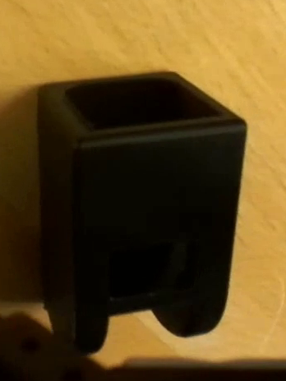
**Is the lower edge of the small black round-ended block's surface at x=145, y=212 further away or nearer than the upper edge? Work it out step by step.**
Normal (right, down, forward): x=0.35, y=0.46, z=-0.82
Result: Further away.

